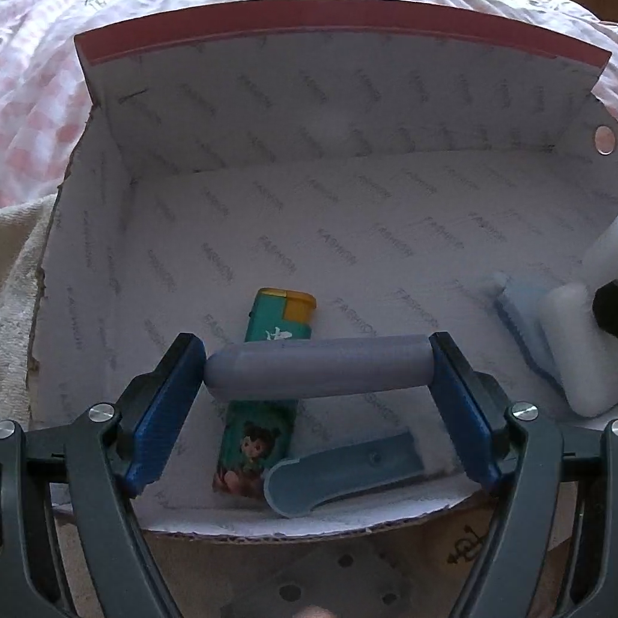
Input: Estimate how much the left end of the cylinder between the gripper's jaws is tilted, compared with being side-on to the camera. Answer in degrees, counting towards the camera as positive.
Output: 3
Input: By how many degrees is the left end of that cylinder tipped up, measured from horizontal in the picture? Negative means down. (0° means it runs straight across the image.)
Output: -4
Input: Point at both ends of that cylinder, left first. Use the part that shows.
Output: (x=204, y=374) and (x=433, y=357)
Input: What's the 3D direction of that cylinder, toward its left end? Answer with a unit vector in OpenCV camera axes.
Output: x=-1.00, y=0.06, z=-0.04
